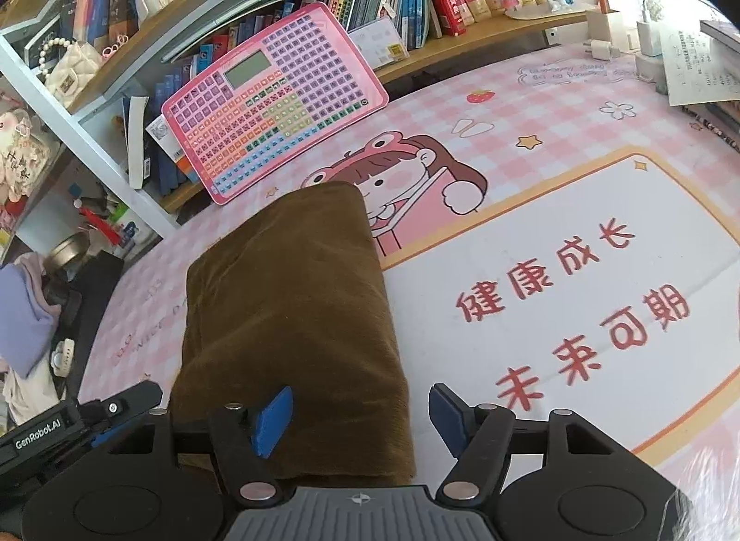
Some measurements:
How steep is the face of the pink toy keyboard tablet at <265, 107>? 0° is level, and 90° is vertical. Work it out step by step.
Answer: Normal (right, down, forward): x=0.03, y=0.30, z=-0.95
Up: x=-0.42, y=-0.61, z=-0.67
Result: 63°
